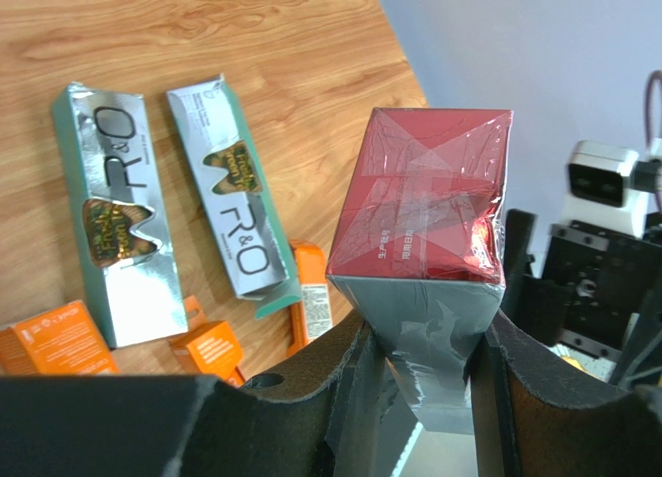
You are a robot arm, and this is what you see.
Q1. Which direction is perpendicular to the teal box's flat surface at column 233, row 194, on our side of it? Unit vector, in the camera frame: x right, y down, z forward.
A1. (0.06, -0.04, -1.00)

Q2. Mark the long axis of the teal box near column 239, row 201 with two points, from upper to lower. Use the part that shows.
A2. column 199, row 79 and column 276, row 312

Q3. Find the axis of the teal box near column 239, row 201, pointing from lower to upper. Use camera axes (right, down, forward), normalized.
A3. (-0.30, -0.95, 0.02)

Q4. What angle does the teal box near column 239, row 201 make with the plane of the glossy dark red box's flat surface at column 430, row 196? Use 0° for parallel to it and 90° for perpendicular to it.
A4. 35 degrees

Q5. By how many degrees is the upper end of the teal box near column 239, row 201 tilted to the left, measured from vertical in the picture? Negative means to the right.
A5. 18

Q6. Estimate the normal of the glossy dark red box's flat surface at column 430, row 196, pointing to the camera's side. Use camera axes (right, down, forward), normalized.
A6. (-0.27, -0.54, -0.80)

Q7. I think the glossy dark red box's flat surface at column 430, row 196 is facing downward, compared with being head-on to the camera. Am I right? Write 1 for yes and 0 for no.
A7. 0

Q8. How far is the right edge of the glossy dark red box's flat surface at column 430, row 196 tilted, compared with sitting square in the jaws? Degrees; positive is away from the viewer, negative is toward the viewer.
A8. -5

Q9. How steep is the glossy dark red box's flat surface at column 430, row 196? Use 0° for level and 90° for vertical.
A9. 59 degrees

